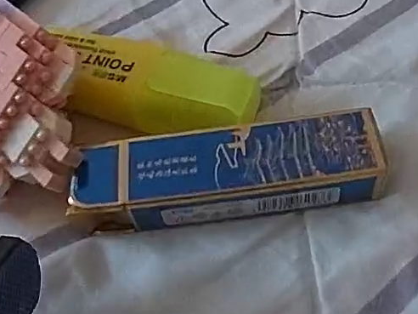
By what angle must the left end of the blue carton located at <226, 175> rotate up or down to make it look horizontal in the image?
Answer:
Turn it 8° up.
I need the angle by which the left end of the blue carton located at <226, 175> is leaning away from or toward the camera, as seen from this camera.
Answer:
1° away.
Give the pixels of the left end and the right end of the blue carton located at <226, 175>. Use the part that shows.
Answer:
<66, 194> and <385, 151>
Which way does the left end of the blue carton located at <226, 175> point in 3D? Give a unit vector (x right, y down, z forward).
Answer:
x=-0.99, y=0.14, z=0.05
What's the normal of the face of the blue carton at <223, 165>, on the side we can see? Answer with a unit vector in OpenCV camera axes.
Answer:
x=-0.11, y=-0.50, z=-0.86
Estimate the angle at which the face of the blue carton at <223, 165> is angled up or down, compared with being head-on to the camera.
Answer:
29° up.
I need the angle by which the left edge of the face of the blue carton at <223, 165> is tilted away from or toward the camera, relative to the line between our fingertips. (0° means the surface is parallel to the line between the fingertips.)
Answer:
2° away.
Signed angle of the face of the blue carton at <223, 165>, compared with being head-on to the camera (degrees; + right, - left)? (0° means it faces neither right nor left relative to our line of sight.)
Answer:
-6
